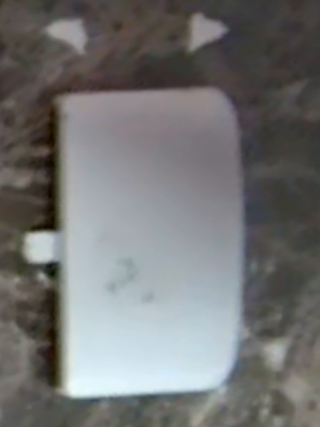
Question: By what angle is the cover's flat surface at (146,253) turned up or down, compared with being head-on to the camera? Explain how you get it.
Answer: Normal (right, down, forward): [0.75, 0.03, -0.66]
Result: Down by 4 degrees.

